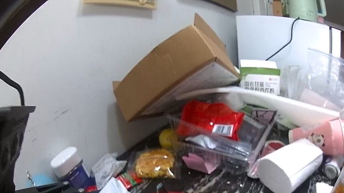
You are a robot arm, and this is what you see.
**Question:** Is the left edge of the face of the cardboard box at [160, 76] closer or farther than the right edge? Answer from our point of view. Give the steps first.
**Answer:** Normal (right, down, forward): [-0.48, 0.04, -0.88]
Result: farther

